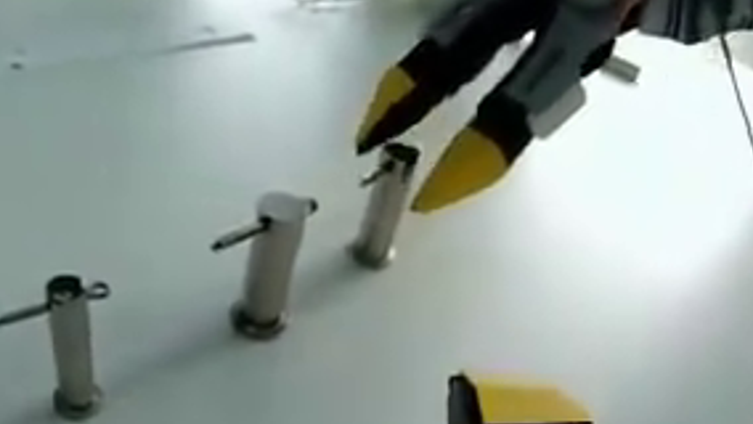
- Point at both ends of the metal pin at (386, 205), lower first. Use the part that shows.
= (367, 267) and (402, 144)
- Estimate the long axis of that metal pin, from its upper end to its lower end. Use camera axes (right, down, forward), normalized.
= x=-0.23, y=0.82, z=0.52
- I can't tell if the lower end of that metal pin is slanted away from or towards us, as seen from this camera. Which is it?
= Away from us.
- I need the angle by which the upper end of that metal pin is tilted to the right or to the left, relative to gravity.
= To the left by 2 degrees.
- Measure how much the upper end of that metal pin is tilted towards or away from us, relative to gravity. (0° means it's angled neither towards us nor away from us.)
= Away from us by 1 degree.
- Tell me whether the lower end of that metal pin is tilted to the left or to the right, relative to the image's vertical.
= To the left.
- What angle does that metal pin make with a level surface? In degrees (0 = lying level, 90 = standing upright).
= 88 degrees.
